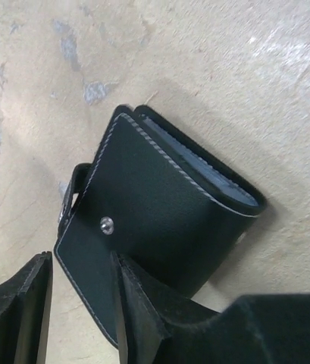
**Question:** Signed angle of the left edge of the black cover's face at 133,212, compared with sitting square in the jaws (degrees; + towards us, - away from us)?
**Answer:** -53

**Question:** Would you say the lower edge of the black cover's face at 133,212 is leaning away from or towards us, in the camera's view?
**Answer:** away from us

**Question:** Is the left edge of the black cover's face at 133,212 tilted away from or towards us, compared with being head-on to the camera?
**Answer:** away from us

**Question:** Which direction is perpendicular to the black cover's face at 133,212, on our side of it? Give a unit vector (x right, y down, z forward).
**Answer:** (-0.65, 0.11, -0.75)

